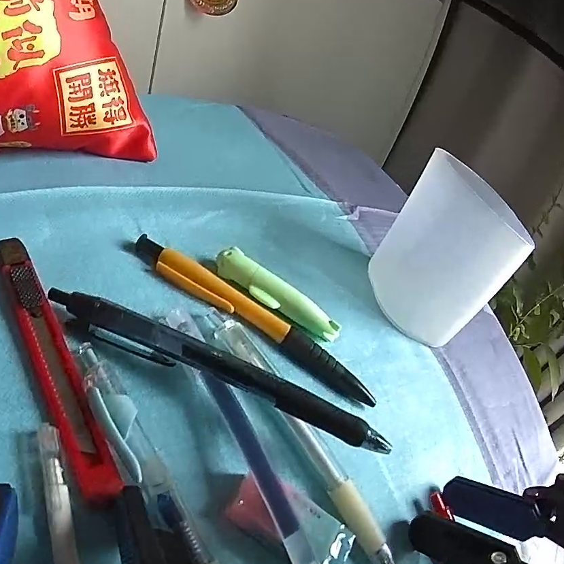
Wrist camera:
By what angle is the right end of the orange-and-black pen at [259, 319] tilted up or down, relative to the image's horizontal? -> down by 34°
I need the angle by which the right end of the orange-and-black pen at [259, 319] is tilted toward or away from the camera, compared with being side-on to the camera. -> away from the camera by 1°
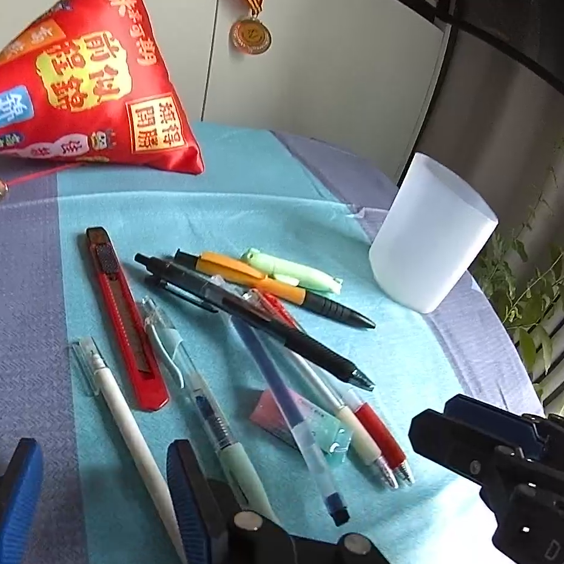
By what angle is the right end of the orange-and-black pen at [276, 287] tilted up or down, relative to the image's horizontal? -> down by 21°
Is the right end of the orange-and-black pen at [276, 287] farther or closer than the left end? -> farther
